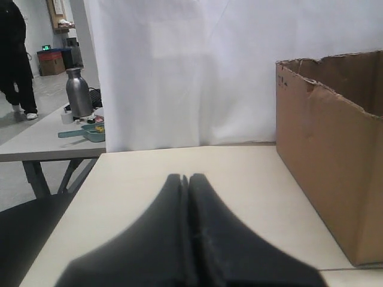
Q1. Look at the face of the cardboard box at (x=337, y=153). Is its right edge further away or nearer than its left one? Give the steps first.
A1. Normal (right, down, forward): (-0.99, 0.12, 0.02)
Result: nearer

